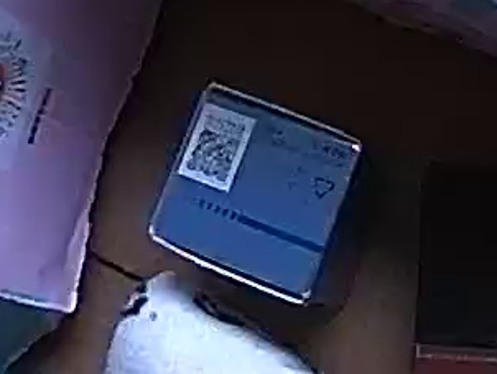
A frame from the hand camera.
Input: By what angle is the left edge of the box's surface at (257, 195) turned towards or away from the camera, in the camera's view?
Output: 16° away.
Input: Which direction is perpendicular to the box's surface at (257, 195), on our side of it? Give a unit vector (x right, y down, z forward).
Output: (-0.29, -0.15, -0.95)
